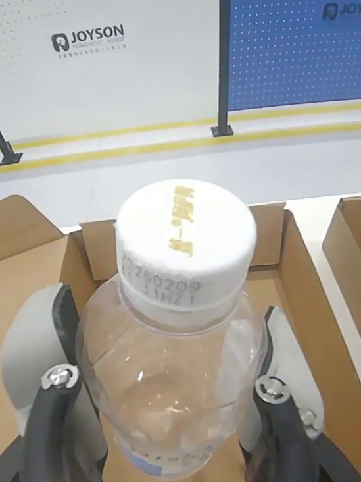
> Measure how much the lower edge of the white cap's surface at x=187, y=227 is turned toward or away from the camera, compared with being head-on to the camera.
46° toward the camera
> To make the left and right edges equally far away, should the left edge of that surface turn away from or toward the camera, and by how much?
Turn it 7° away from the camera
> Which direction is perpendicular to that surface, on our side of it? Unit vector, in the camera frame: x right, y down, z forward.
[0.06, -0.69, -0.72]
